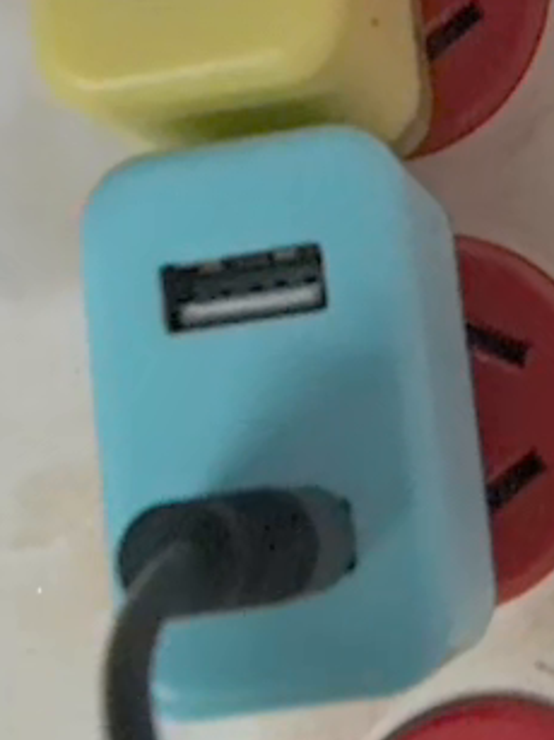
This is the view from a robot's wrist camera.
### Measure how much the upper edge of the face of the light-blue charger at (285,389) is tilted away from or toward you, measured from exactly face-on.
5° away from me.

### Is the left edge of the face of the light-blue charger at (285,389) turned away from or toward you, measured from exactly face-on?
Away from me.

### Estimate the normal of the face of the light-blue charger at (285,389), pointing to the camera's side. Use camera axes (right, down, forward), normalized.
(-0.21, -0.09, -0.97)

